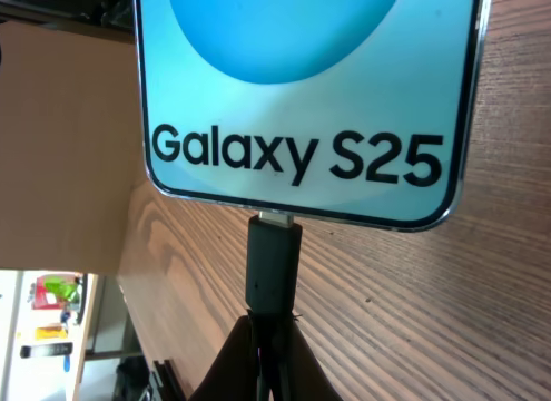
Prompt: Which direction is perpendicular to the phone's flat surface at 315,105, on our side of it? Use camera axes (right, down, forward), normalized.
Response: [-0.42, 0.21, -0.88]

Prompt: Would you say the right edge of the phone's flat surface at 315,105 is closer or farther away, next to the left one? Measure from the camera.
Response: Closer.

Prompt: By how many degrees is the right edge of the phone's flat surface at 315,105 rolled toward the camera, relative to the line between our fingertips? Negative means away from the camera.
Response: 25

